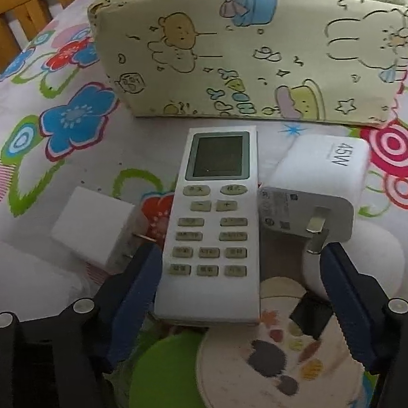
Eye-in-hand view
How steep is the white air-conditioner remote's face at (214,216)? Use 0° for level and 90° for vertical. 9°
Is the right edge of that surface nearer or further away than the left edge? nearer
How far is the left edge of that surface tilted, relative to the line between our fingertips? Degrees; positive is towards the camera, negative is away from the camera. -4
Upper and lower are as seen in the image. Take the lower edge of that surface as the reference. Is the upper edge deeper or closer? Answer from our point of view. deeper
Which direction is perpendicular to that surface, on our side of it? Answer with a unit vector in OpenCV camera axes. (-0.17, -0.60, -0.78)
